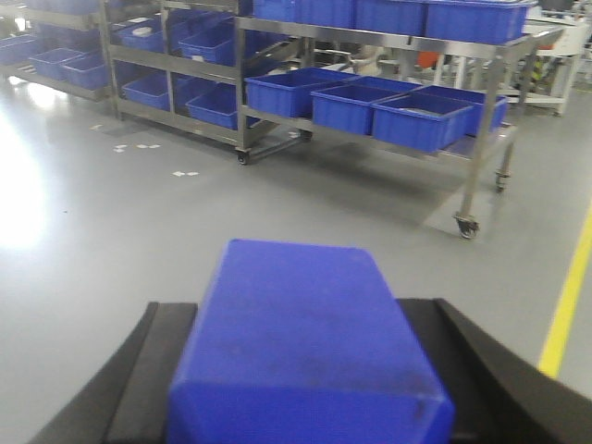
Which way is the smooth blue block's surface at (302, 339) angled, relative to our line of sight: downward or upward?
up

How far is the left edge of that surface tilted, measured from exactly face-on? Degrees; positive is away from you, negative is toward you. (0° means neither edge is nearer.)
-5

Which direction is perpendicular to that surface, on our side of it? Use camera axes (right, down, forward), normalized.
x=0.05, y=-0.93, z=-0.37

